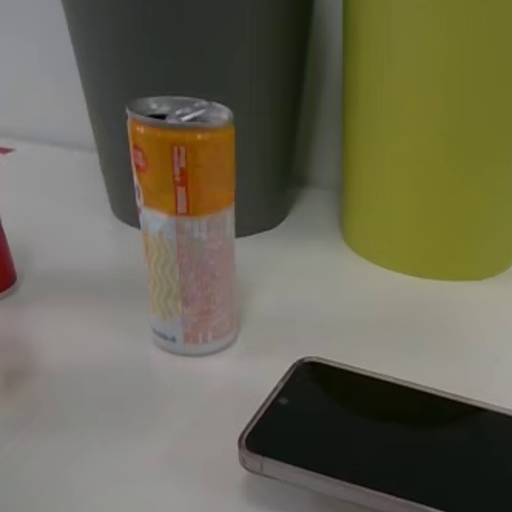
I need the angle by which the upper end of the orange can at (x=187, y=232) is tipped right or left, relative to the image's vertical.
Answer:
Left by 3°.
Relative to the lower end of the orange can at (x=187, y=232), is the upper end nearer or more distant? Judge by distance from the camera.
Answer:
Nearer.
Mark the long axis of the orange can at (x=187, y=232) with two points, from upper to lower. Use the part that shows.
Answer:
(x=179, y=97) and (x=194, y=354)
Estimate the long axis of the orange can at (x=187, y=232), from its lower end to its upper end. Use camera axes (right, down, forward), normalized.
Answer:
(0.03, -0.91, -0.42)
